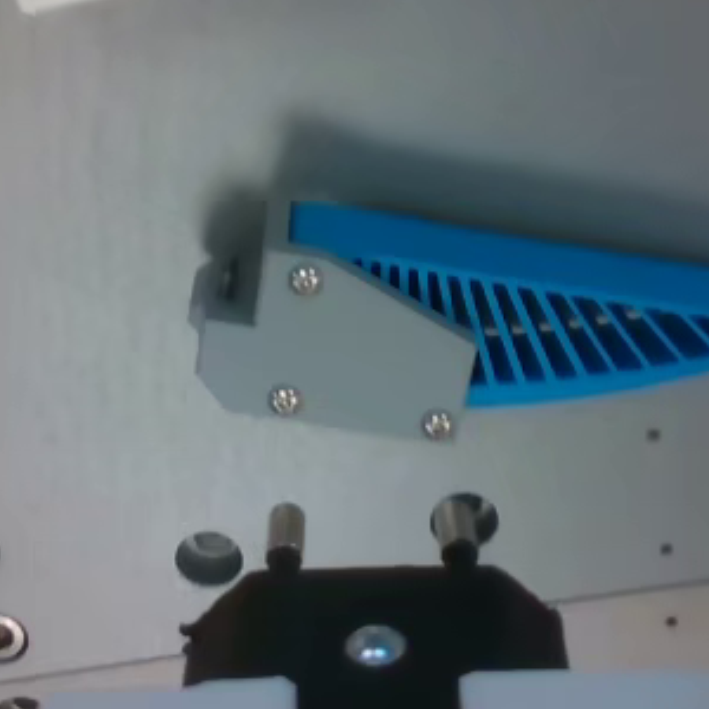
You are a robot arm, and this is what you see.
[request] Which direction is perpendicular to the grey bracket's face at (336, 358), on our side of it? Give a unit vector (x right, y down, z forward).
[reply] (0.02, 0.43, -0.90)
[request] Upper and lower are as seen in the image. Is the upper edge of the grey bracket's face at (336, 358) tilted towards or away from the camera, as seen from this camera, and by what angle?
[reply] 26 deg towards the camera
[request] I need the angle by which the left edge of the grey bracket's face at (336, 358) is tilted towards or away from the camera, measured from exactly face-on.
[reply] 1 deg towards the camera
